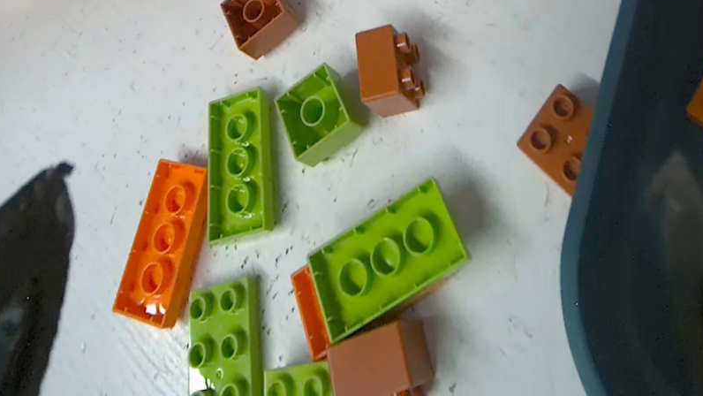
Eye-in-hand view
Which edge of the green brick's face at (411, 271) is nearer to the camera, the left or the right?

right

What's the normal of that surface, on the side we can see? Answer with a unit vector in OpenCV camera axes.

(-0.40, -0.13, -0.91)

